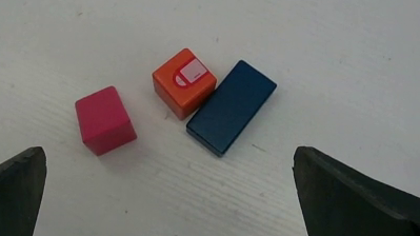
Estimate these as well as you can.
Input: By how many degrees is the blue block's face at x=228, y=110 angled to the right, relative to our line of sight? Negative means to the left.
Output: 7
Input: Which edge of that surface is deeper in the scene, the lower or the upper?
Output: upper
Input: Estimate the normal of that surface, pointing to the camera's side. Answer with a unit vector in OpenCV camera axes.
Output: x=0.07, y=-0.28, z=-0.96
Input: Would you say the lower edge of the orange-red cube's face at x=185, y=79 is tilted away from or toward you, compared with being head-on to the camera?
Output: toward
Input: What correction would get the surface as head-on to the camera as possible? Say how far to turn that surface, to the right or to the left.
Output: 0 degrees
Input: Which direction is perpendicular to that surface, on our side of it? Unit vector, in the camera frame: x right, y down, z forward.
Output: x=0.06, y=-0.28, z=-0.96
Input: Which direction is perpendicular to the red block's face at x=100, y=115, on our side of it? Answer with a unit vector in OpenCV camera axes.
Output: x=-0.27, y=-0.78, z=-0.56
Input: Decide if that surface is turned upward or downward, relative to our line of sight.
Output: up
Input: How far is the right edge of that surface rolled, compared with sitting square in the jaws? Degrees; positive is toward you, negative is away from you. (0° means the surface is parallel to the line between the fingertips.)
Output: 18
